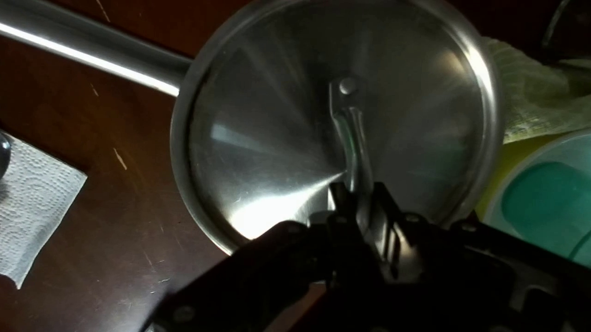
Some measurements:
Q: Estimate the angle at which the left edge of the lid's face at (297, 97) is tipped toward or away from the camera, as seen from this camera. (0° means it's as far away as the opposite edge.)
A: 4 degrees toward.
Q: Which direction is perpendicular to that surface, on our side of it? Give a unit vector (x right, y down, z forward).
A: (0.06, 0.32, -0.95)
